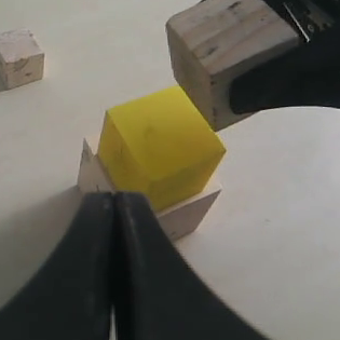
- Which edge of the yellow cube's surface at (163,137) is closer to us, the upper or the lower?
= The lower edge.
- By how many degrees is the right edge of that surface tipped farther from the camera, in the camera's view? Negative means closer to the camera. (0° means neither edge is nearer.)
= 14
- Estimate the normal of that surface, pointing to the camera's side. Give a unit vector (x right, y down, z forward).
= (0.21, -0.49, -0.84)
